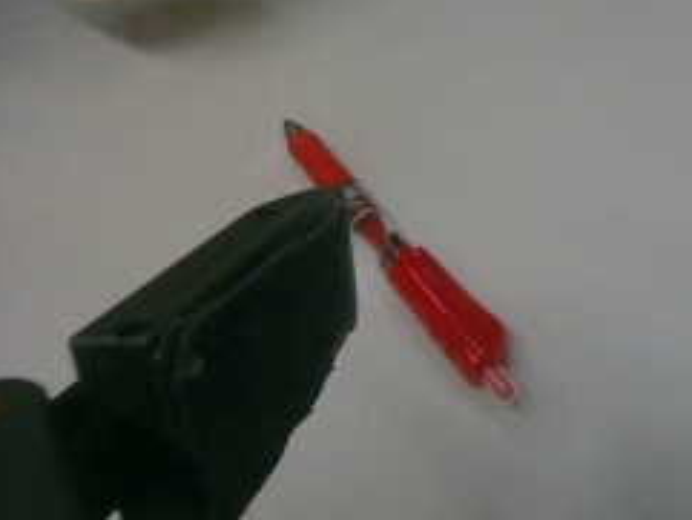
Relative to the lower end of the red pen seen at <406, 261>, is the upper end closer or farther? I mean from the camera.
farther
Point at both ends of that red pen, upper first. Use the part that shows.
<287, 120> and <519, 396>
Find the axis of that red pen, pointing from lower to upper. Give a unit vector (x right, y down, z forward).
x=-0.41, y=-0.57, z=0.71
